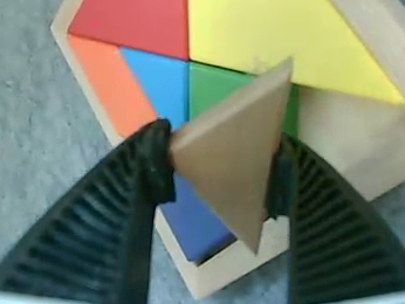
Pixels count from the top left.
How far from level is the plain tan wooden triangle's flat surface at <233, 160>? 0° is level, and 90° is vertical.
41 degrees

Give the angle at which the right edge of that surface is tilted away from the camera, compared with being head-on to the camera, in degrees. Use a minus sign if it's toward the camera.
-3

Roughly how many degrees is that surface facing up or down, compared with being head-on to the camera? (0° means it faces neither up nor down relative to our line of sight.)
Down by 33 degrees

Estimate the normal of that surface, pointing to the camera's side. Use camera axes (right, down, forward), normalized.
x=-0.09, y=0.52, z=-0.85

